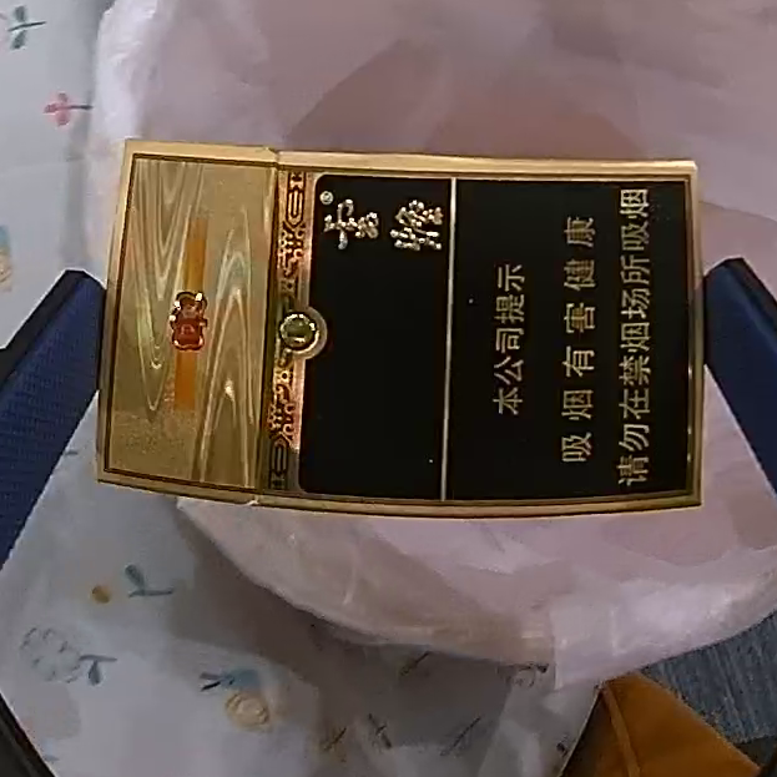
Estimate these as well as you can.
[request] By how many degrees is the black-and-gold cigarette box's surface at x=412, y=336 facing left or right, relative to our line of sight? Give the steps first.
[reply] Normal (right, down, forward): (-0.03, 0.02, -1.00)
Result: 0°
